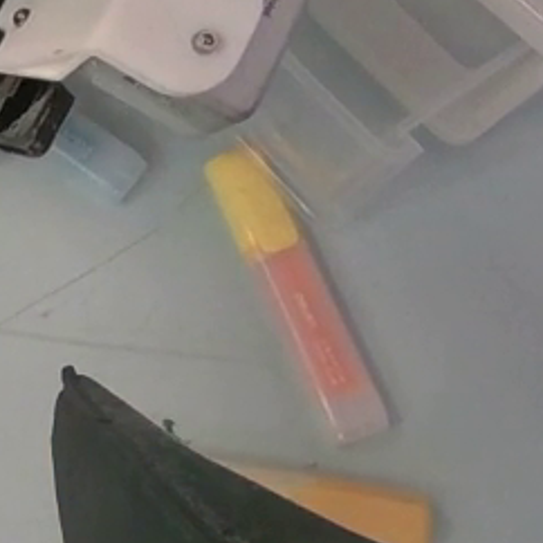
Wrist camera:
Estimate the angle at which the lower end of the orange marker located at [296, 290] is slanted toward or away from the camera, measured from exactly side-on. 5 deg toward the camera
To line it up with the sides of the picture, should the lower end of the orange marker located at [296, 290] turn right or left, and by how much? turn it 25 deg left
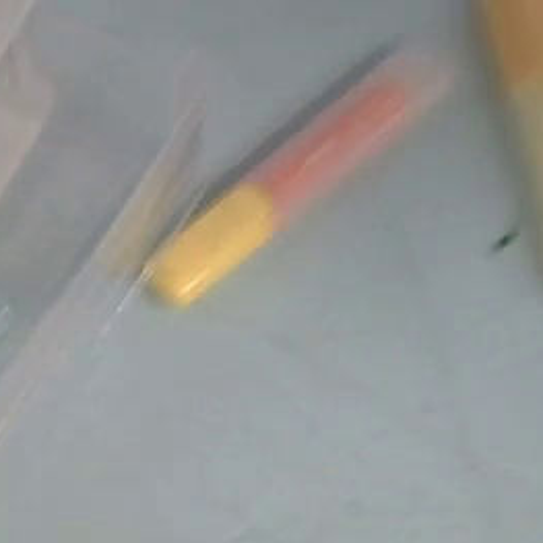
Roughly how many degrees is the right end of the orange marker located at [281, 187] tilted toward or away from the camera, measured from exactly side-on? 30 deg away from the camera
